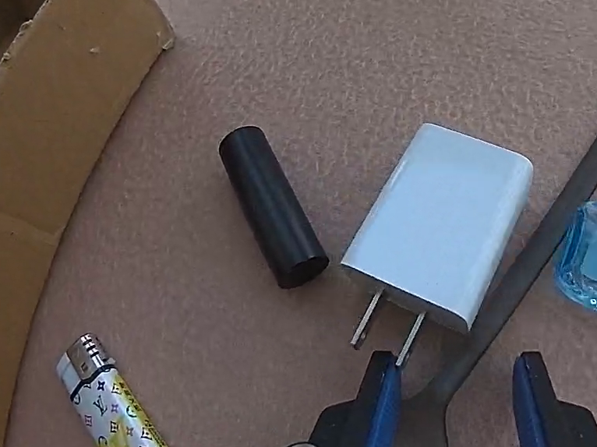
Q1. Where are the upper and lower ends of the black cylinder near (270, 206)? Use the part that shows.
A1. (236, 129) and (308, 281)

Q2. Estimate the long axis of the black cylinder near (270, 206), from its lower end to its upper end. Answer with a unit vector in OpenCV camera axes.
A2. x=-0.42, y=-0.80, z=0.44

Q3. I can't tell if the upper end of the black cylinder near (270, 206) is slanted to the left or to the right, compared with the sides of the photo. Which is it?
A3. to the left

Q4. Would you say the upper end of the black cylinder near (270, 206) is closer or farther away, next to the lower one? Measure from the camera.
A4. farther away

